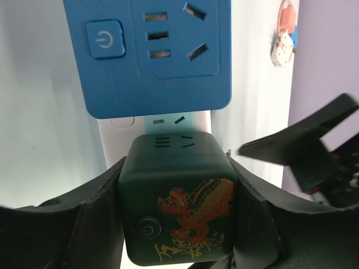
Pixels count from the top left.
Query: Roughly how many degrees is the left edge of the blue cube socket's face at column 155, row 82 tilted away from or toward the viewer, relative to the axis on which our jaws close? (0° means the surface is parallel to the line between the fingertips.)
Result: Toward the viewer by 2 degrees.
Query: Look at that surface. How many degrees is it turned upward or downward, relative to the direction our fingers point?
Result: Upward by 31 degrees.
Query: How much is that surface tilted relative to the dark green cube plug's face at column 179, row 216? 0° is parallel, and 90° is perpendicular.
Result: 4 degrees.
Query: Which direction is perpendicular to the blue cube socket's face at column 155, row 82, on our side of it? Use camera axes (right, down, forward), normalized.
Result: x=0.02, y=0.33, z=-0.94
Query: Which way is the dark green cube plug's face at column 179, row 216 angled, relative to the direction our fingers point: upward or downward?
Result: Upward.
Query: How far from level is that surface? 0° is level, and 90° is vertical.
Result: 48 degrees.
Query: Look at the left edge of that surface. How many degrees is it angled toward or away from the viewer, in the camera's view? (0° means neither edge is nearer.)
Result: Toward the viewer by 4 degrees.
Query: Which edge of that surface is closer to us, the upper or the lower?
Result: The upper edge.
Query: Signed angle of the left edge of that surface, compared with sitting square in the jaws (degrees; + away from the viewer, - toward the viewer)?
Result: -3
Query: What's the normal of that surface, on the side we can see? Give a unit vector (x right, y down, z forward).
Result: x=0.05, y=0.28, z=-0.96
